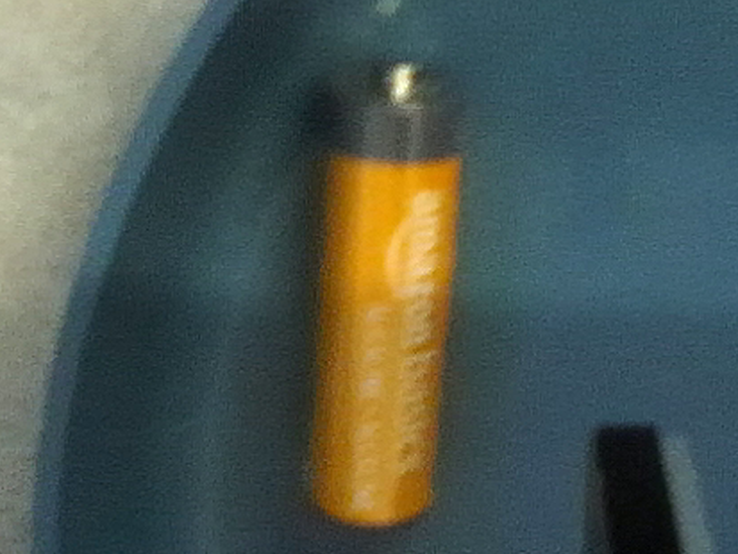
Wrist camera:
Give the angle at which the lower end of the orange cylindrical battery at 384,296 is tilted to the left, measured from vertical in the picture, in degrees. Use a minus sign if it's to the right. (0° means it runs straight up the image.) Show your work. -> Ends: lower 368,525; upper 401,63
Result: 4
